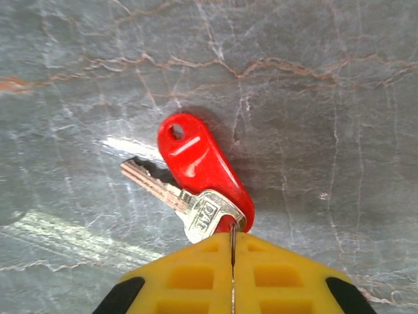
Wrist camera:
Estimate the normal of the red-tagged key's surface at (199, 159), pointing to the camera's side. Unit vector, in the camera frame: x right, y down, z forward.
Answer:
x=-0.27, y=0.24, z=-0.93
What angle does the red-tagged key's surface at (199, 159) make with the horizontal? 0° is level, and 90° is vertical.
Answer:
8°
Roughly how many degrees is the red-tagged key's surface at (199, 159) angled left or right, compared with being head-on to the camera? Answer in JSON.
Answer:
{"direction": "left", "degrees": 18}
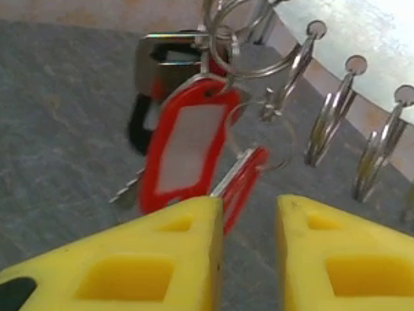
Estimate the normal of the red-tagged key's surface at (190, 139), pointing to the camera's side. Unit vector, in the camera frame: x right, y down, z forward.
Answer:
x=0.37, y=0.60, z=-0.70
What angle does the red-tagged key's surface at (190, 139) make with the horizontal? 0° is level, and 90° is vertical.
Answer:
87°
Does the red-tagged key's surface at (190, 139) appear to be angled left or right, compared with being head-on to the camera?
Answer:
right
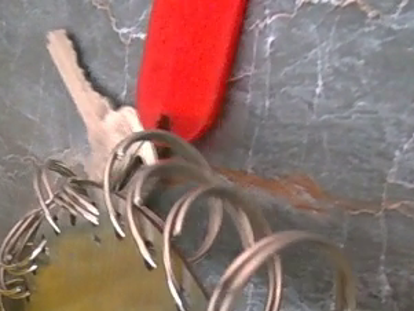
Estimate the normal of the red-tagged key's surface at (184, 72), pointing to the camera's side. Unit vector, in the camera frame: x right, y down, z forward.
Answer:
x=-0.65, y=-0.14, z=-0.75
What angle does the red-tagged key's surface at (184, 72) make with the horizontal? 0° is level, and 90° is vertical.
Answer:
2°
